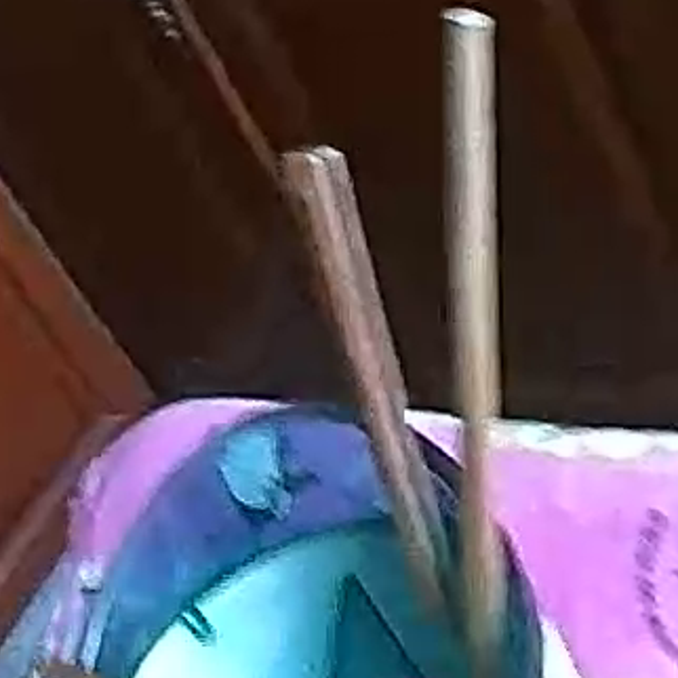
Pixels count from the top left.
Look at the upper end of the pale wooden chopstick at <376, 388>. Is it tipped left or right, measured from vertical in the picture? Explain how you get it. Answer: Ends: upper <313, 144>; lower <446, 630>
Result: Left.
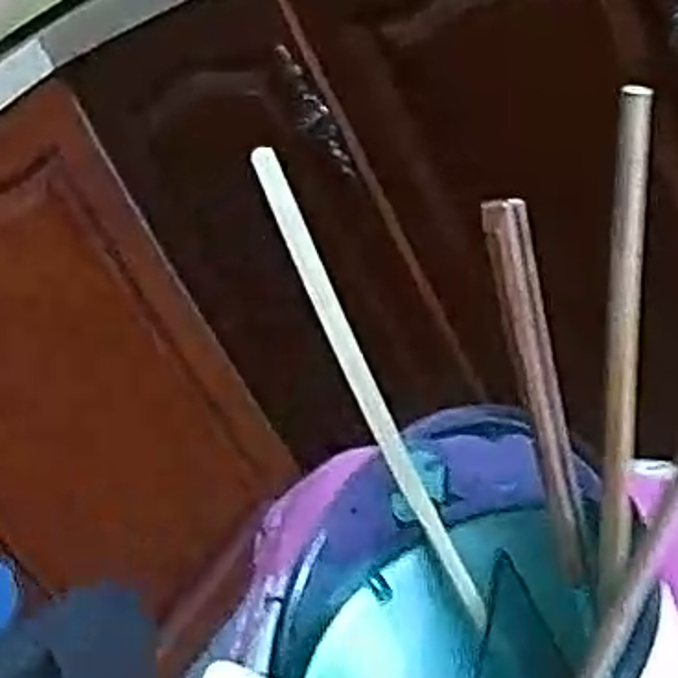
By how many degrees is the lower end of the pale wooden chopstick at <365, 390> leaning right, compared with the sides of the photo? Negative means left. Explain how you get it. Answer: Ends: lower <483, 630>; upper <259, 147>
Result: 25
